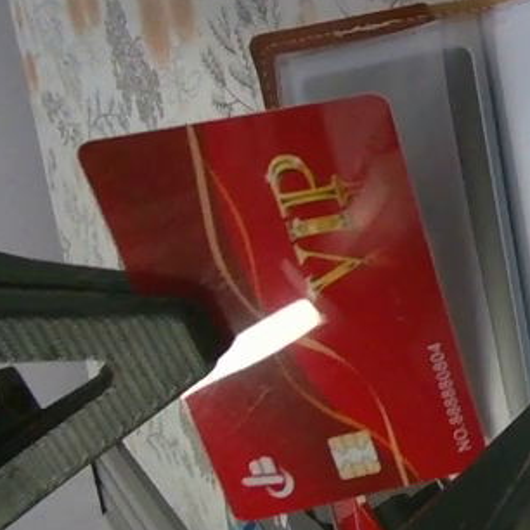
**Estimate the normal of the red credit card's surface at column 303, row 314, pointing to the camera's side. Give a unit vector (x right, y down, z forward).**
(-0.31, 0.36, -0.88)

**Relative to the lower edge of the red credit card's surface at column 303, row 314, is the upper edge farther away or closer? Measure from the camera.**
Closer.

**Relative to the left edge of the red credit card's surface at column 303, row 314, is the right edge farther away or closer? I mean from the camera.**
Closer.

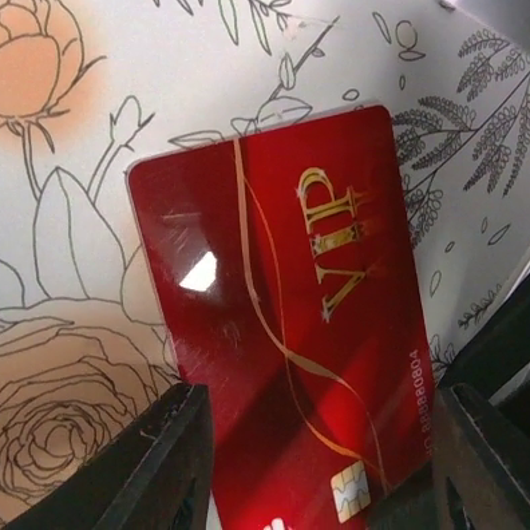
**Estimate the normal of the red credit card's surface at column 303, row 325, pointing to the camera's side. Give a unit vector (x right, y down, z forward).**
(0.49, 0.14, -0.86)

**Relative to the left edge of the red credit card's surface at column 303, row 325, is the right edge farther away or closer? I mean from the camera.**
Farther away.

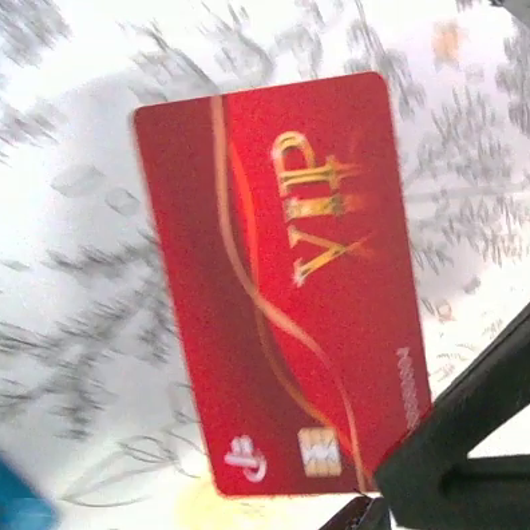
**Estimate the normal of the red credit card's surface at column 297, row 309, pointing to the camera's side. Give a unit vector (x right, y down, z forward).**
(-0.42, 0.12, -0.90)

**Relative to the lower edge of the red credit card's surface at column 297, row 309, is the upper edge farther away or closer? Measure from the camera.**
Closer.

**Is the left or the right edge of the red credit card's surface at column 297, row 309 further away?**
The left edge.

